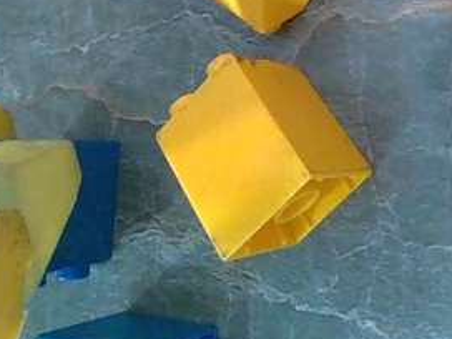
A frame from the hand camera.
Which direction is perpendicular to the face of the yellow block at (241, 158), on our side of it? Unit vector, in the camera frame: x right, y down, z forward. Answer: (-0.63, 0.02, -0.78)
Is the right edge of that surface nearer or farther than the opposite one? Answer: Nearer
